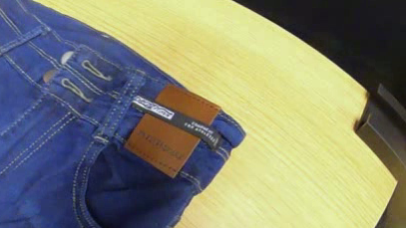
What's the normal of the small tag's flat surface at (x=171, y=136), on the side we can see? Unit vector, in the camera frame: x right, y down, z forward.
[-0.10, -0.36, -0.93]
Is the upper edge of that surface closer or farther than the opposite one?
farther
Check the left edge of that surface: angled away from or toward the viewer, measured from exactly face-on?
away
